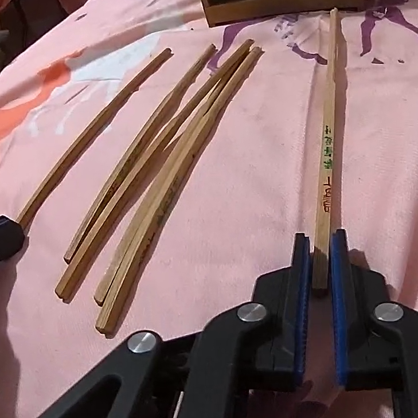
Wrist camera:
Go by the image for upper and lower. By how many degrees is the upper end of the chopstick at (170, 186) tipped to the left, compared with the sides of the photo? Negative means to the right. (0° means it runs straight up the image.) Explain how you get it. Ends: upper (256, 46); lower (100, 331)
Result: -29
